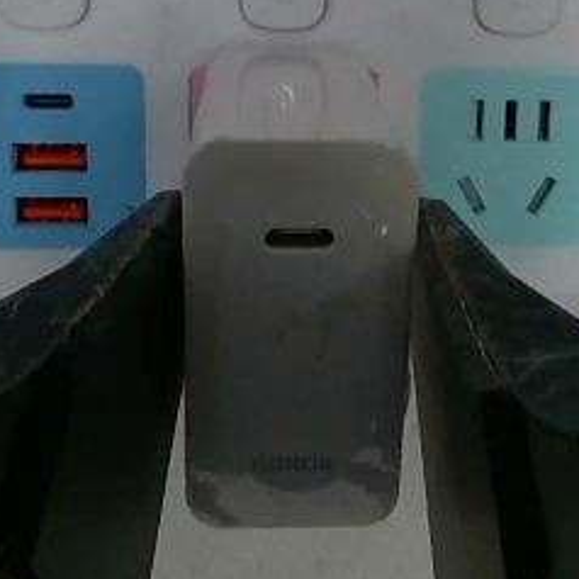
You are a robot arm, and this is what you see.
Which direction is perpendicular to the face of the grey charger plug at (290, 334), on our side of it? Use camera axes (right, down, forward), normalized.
x=-0.01, y=0.35, z=-0.94
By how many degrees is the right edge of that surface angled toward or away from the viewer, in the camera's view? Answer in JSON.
{"direction": "none", "degrees": 0}
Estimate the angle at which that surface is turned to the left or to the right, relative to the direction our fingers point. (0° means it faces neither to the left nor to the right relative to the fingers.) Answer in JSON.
{"direction": "right", "degrees": 3}
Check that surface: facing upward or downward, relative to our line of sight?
Down
